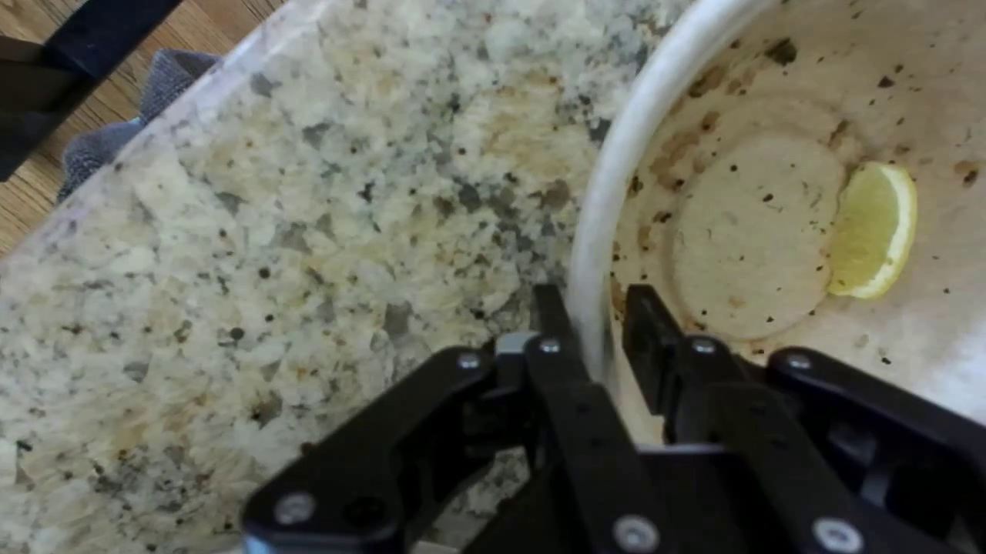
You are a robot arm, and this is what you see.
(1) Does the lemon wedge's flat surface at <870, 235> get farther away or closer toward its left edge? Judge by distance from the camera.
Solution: farther away
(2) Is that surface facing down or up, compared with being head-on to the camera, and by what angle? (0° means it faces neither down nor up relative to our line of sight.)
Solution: 6° down
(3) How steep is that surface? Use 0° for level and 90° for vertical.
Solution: 68°
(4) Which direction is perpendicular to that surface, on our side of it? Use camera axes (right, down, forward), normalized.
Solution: [-0.81, 0.15, -0.57]
